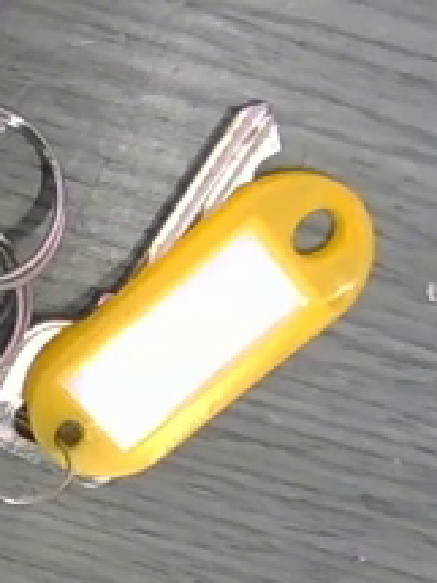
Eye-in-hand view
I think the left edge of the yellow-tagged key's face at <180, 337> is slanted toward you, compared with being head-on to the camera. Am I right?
Yes
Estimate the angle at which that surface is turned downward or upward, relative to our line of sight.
11° down
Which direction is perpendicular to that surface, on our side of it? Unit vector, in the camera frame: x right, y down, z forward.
(0.36, 0.14, -0.92)
